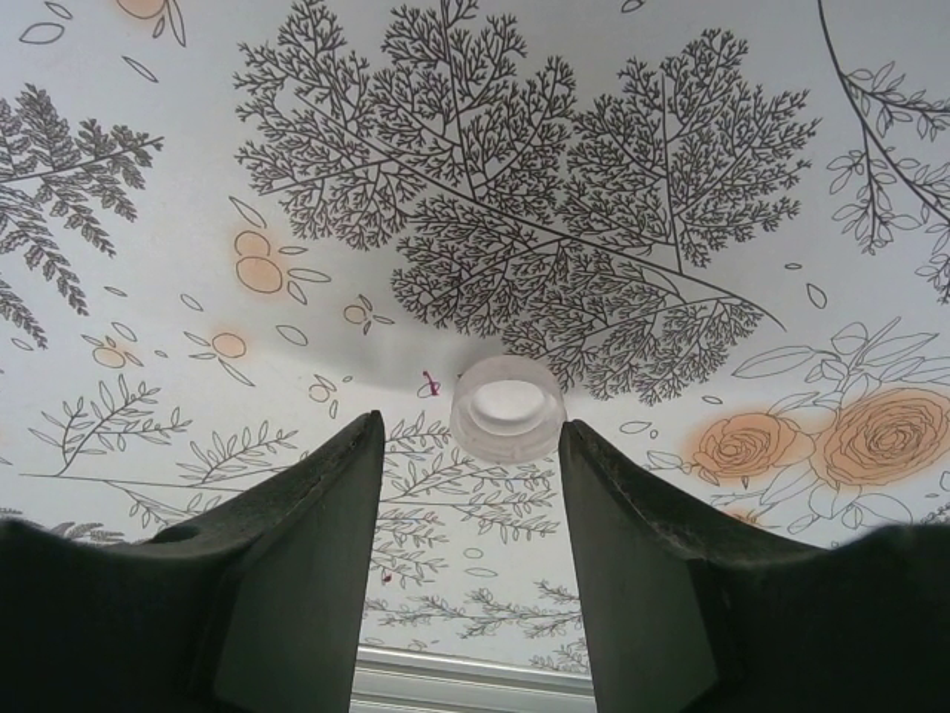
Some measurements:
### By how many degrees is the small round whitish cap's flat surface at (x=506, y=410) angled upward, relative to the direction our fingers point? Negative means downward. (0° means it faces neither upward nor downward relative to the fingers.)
15

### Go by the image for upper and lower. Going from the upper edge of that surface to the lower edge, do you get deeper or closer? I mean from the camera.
Deeper

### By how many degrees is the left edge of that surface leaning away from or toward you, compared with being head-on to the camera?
0°

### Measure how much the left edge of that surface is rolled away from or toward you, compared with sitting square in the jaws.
Away by 2°

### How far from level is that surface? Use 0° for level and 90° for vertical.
1°

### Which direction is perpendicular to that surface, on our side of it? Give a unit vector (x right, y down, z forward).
x=-0.04, y=0.58, z=-0.81

